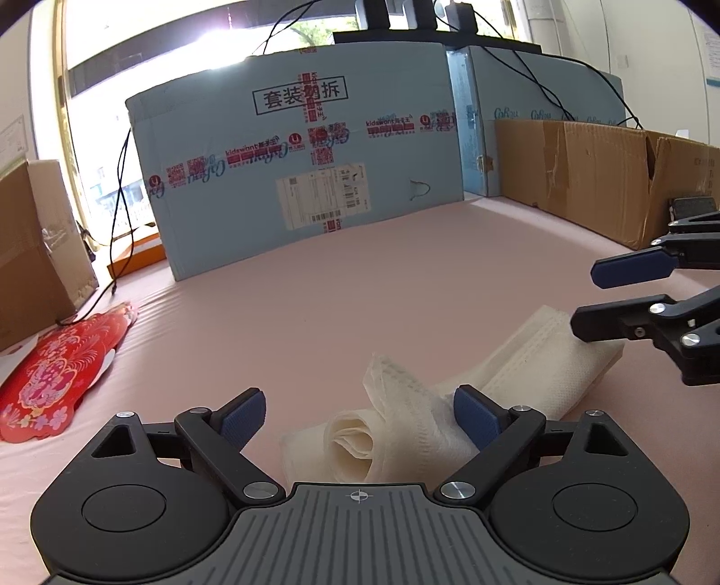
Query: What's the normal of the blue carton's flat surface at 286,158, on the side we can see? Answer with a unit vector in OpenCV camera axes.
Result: [0.33, 0.36, -0.87]
